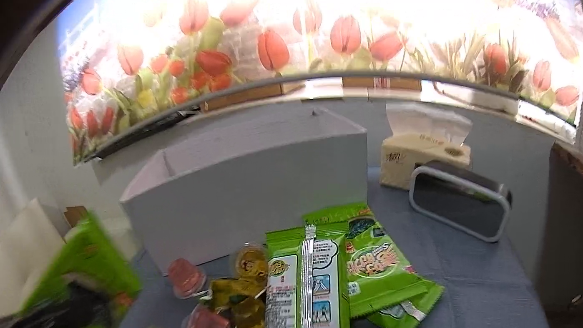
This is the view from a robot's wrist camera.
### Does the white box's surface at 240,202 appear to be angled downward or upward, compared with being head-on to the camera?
downward

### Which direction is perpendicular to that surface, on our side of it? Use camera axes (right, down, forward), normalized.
(0.20, 0.34, -0.92)

